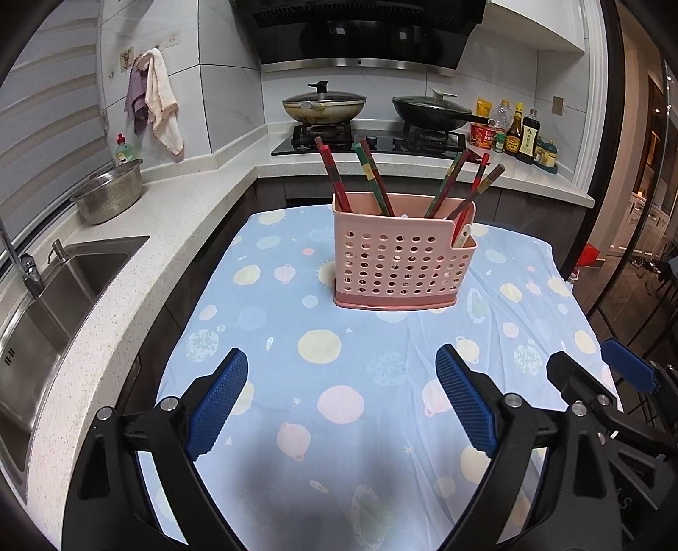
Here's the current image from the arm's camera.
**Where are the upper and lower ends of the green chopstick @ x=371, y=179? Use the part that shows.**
x=356, y=143 and x=386, y=216

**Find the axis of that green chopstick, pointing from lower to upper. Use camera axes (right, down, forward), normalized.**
(-0.38, -0.47, -0.80)

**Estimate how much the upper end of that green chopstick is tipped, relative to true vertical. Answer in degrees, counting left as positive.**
21

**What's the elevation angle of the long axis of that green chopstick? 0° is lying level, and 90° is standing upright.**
62°

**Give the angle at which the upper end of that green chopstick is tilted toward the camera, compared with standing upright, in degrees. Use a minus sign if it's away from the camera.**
21

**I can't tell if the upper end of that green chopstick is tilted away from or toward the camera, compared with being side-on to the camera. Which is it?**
toward the camera

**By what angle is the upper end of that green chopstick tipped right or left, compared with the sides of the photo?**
left by 22°

